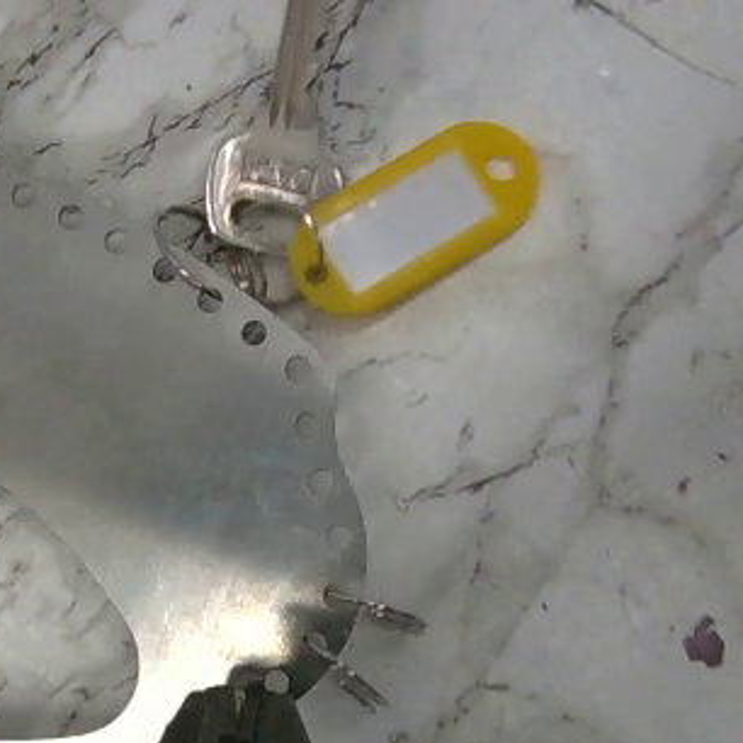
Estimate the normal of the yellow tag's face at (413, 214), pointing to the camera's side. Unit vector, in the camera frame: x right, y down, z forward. x=0.07, y=-0.18, z=-0.98
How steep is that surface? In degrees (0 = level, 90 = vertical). 2 degrees
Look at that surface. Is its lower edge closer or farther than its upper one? Closer
